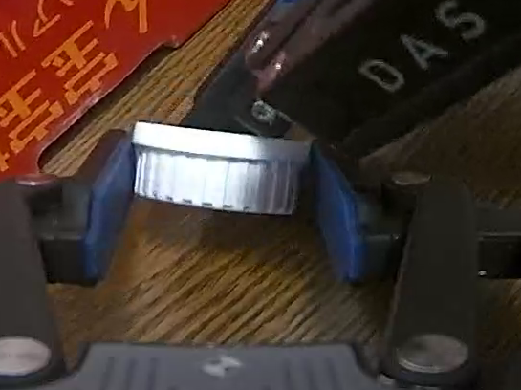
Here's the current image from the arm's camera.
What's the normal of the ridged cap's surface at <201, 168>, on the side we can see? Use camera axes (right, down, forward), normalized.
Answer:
(-0.27, 0.29, -0.92)
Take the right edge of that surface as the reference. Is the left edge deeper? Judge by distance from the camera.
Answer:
yes
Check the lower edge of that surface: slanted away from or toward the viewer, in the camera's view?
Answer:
away
